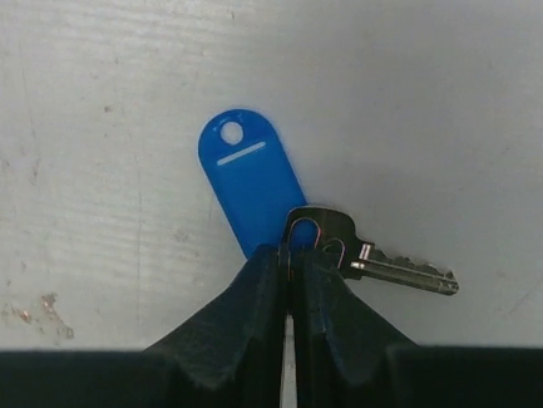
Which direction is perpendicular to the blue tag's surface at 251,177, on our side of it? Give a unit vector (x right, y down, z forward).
x=-0.02, y=0.18, z=-0.98

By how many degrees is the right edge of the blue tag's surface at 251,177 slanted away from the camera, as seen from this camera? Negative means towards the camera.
-4

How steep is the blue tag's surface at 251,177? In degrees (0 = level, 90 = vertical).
4 degrees

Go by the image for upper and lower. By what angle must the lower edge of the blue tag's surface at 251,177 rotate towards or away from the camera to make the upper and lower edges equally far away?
turn it towards the camera by 8 degrees

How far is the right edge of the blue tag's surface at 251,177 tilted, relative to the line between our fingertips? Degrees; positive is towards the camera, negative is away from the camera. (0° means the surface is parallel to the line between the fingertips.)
-1

